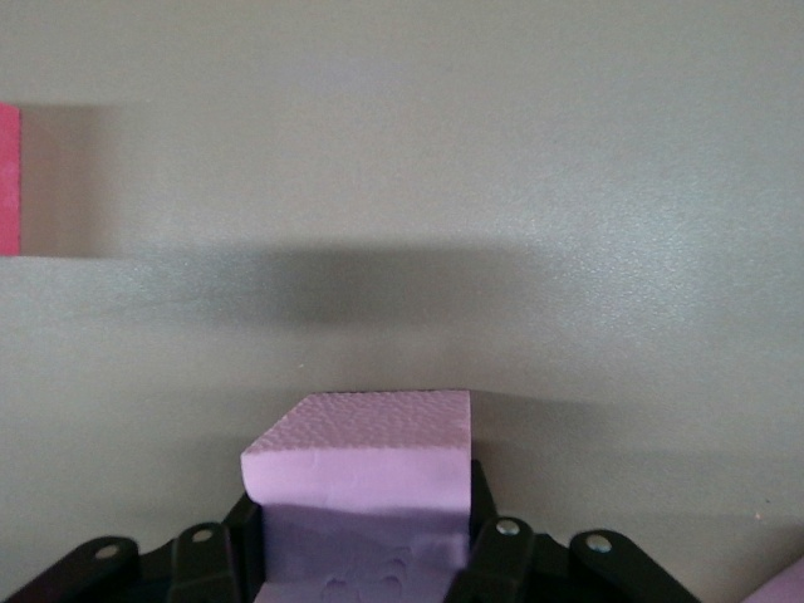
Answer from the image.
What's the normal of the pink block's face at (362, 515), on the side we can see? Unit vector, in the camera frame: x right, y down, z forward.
[-0.11, 0.07, -0.99]

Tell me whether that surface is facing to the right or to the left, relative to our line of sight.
left

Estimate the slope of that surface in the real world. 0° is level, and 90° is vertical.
3 deg

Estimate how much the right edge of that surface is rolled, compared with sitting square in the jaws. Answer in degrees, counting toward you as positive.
6

